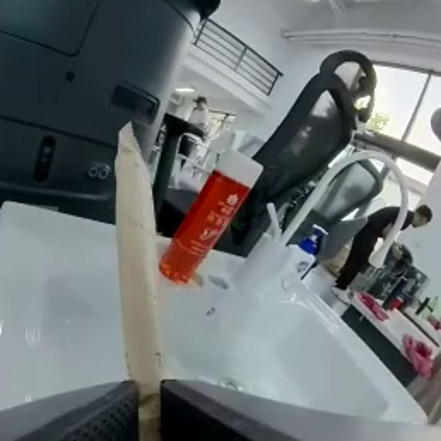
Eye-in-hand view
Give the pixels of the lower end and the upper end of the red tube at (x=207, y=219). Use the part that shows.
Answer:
(x=167, y=279) and (x=246, y=156)
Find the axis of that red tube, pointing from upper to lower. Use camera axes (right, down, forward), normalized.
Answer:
x=-0.53, y=0.81, z=0.25
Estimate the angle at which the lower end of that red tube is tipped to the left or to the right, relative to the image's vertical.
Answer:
33° left.
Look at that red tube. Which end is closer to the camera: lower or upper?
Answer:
Upper.
